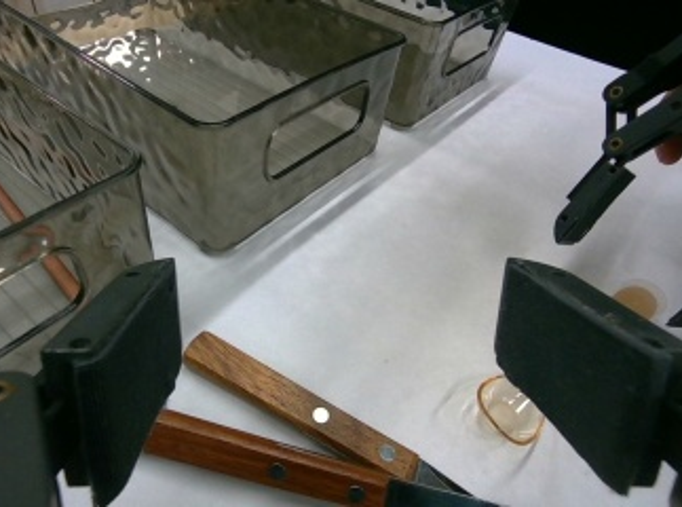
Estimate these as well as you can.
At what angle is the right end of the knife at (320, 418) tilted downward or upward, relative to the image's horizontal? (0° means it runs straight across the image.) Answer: 29° down
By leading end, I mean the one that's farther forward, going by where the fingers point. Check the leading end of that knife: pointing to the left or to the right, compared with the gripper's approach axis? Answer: left
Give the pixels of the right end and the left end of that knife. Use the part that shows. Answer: (468, 500) and (189, 345)
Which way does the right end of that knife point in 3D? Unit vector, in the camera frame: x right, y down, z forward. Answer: x=0.90, y=0.39, z=-0.22
